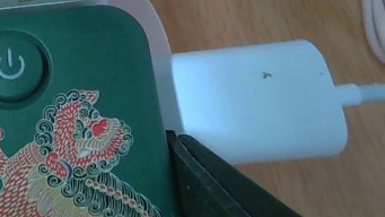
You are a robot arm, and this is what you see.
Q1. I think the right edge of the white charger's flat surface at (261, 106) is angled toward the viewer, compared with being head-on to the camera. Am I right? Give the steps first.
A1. Normal (right, down, forward): [0.34, -0.02, -0.94]
Result: No

